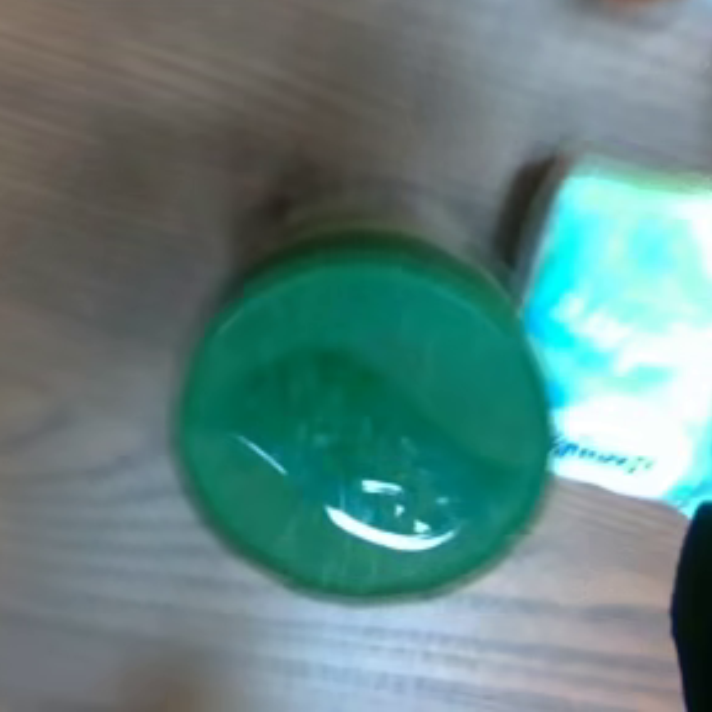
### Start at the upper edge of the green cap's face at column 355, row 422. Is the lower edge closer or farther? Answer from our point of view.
Farther.

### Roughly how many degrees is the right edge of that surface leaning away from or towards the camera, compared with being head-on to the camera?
2° towards the camera.

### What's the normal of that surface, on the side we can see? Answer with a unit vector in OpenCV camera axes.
x=-0.03, y=0.33, z=-0.94

